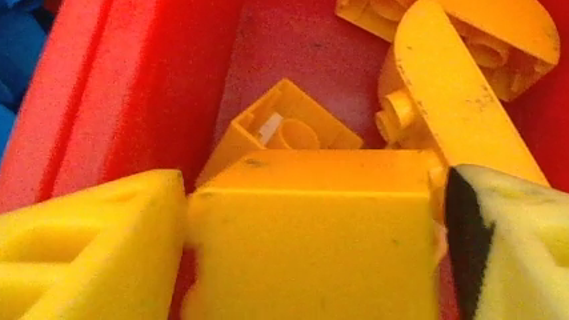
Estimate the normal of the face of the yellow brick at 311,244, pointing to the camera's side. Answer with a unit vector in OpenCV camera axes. [-0.15, 0.18, -0.97]
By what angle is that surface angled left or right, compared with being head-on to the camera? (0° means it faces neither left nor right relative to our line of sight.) left by 6 degrees
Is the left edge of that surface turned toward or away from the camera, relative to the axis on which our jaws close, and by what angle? away from the camera by 5 degrees
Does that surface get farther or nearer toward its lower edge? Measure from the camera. farther
